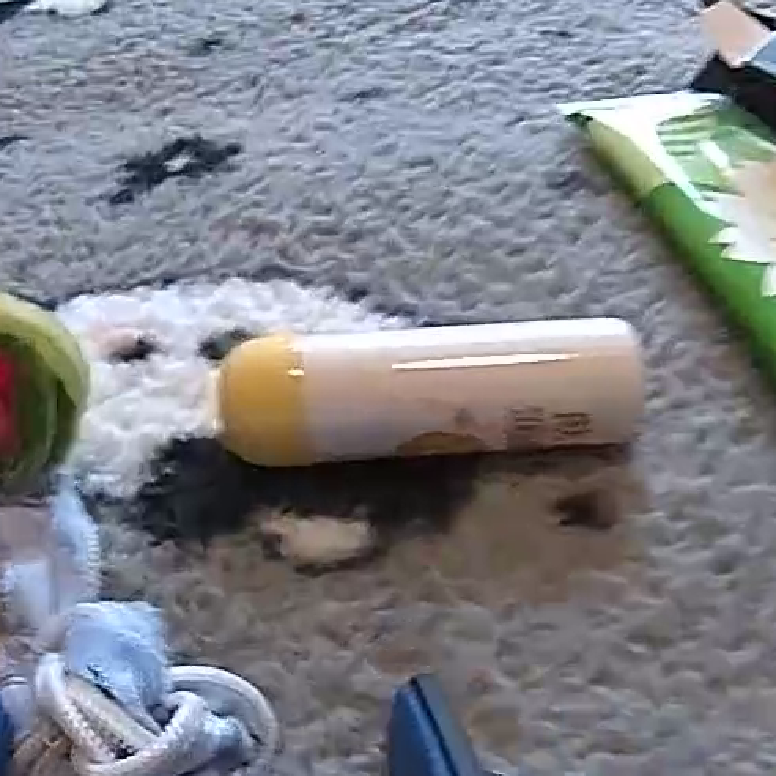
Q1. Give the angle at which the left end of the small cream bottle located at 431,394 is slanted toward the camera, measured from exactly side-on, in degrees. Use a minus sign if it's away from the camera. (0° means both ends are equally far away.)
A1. 0

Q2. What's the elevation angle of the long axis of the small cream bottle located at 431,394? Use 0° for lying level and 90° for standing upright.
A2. 1 deg

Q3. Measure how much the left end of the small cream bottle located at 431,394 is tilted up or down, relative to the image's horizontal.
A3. down by 5 deg

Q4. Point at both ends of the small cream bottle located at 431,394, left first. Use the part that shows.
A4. 218,414 and 642,375

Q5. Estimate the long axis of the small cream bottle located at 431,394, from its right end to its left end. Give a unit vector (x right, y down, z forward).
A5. x=-0.99, y=0.10, z=0.05

